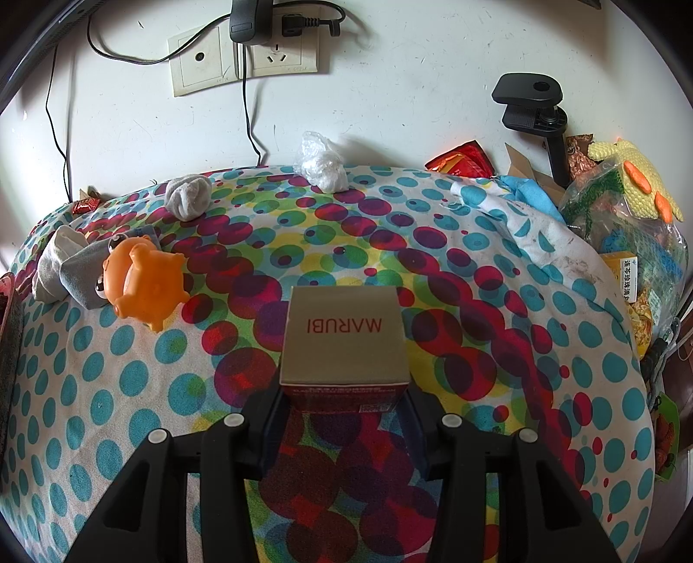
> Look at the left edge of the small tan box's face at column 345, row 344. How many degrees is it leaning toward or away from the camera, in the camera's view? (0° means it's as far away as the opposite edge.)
1° away from the camera
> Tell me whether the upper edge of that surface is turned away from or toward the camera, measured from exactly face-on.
away from the camera
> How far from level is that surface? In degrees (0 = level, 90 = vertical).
6°
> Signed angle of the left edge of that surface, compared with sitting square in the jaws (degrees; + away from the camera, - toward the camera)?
2
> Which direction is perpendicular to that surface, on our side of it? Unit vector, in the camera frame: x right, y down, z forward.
(-0.01, -0.60, -0.80)
